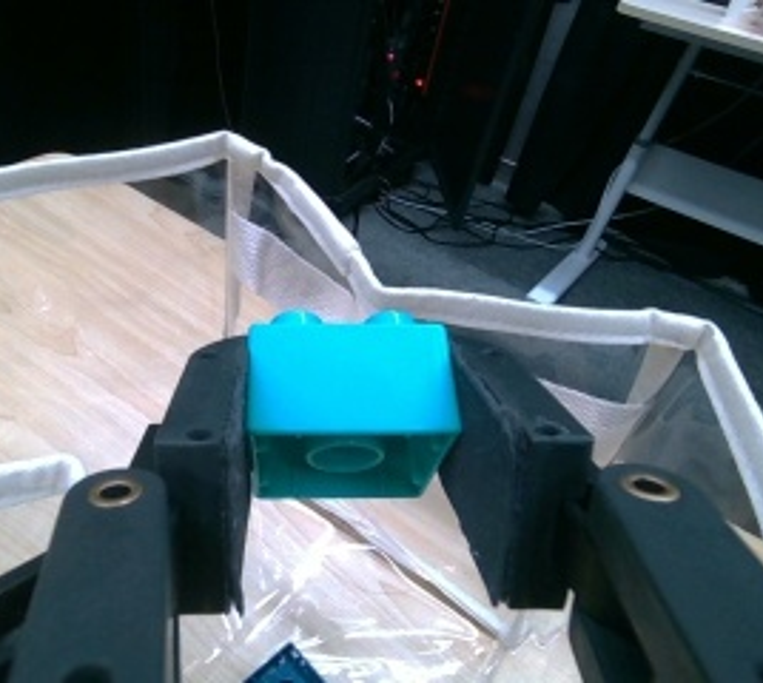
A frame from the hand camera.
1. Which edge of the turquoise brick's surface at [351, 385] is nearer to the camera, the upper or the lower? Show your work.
Normal (right, down, forward): (0.10, -0.48, -0.87)
Result: Lower.
